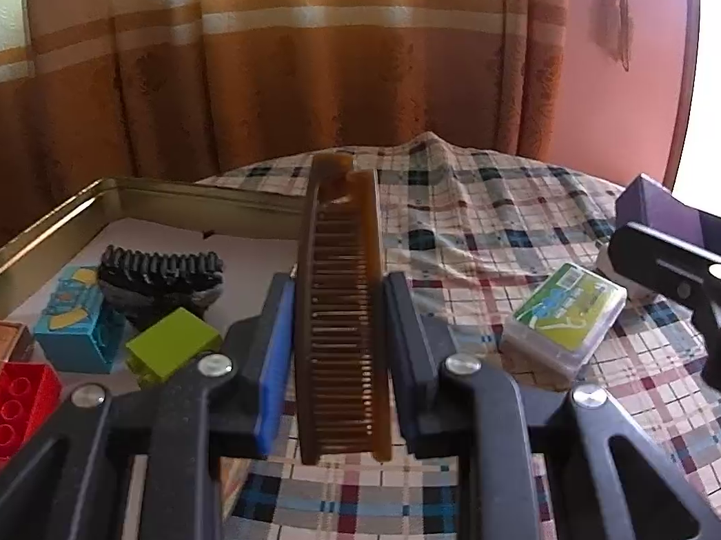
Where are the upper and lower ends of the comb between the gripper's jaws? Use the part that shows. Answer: (341, 153) and (339, 465)
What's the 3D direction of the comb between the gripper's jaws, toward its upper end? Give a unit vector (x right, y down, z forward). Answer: x=-0.02, y=-0.89, z=0.45
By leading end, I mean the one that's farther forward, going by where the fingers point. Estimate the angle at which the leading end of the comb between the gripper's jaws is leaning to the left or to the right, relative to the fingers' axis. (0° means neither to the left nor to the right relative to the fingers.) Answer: To the right by 1°.
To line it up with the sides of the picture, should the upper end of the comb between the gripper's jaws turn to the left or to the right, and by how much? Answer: 0°.
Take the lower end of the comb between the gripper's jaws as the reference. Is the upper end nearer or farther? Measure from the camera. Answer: Farther.
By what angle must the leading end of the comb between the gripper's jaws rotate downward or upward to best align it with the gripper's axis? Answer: Turn it downward by 36°.
